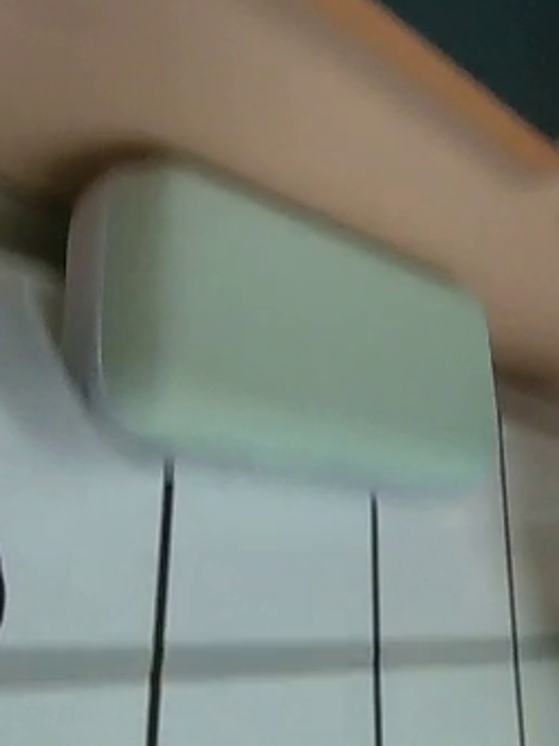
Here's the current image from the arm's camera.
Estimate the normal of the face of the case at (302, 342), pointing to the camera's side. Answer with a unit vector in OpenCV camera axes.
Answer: x=0.74, y=-0.14, z=-0.66
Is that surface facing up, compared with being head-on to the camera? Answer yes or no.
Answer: yes
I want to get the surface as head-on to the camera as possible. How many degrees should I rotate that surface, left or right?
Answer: turn it left by 50 degrees
